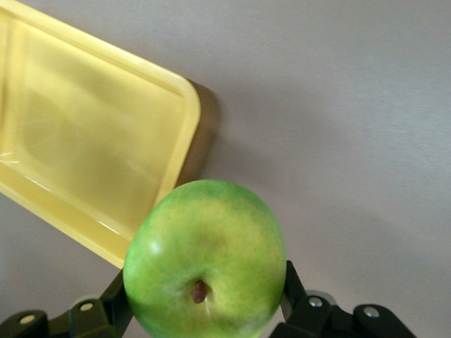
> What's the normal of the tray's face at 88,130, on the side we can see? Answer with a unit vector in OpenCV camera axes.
x=-0.34, y=0.22, z=-0.92
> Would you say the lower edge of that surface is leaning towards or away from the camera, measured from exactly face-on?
away
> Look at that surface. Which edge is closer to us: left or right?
right
